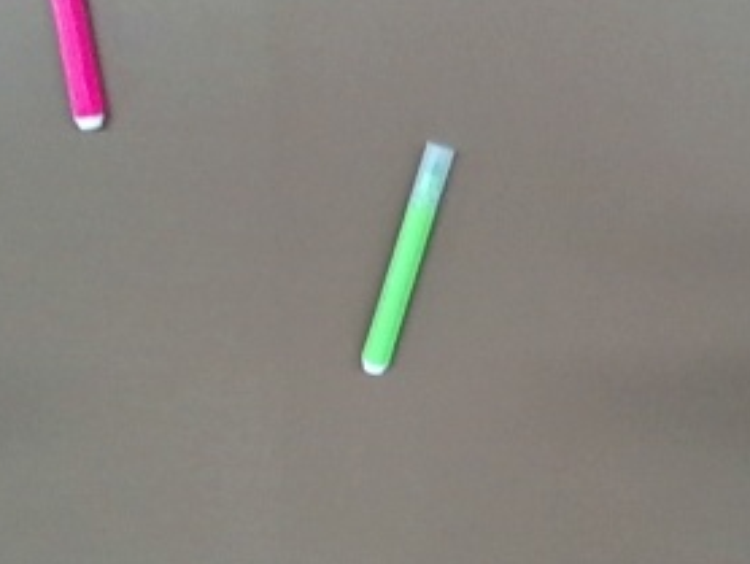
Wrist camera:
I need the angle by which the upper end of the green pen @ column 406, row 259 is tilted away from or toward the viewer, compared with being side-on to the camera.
Toward the viewer by 14 degrees

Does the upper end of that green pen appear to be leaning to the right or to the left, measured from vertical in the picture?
To the right

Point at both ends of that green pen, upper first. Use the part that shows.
column 442, row 144 and column 370, row 374

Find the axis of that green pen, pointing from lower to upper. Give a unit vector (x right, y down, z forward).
(0.28, -0.92, -0.27)

